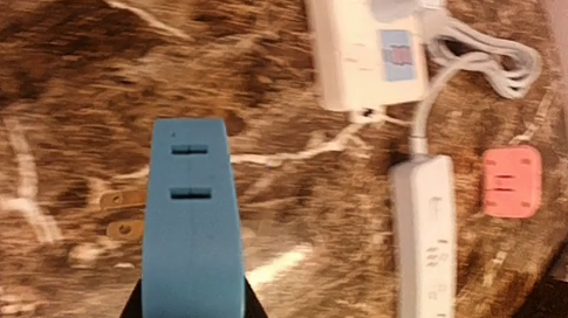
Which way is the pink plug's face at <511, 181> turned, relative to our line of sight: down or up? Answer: down
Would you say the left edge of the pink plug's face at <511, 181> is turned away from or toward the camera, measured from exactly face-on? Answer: away
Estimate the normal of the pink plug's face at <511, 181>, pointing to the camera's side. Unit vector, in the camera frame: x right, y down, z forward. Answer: x=-0.76, y=0.16, z=-0.63
